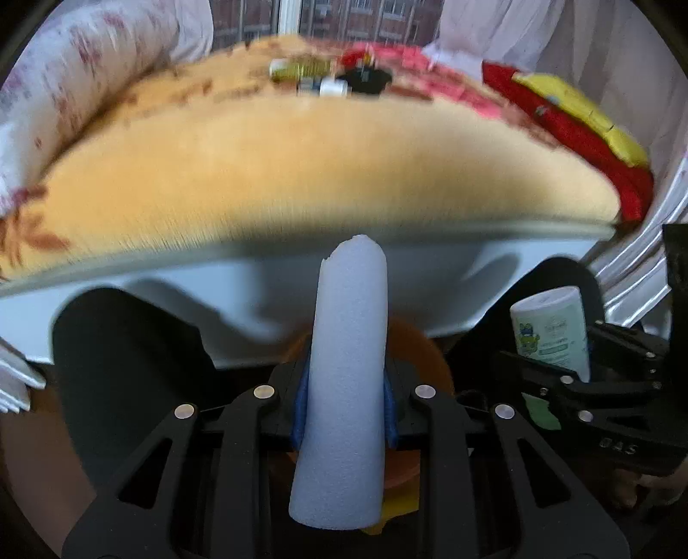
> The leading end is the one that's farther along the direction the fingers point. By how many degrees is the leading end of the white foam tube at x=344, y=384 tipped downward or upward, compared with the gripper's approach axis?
up by 40°
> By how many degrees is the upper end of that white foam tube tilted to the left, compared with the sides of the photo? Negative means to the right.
-4
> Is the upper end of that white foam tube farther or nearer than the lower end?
farther
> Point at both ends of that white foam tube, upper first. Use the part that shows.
x=355, y=234 and x=333, y=529
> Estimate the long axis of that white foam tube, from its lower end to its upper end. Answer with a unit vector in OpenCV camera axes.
(0.07, -0.82, 0.57)
